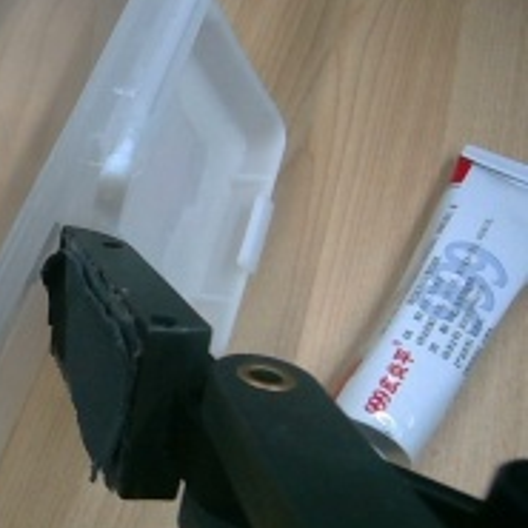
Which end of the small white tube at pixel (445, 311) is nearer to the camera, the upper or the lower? Lower.
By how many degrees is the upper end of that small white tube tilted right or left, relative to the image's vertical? 26 degrees right.
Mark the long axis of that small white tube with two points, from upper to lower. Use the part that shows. (524, 153) and (375, 452)
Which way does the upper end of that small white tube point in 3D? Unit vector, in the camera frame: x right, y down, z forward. [0.38, -0.63, 0.68]
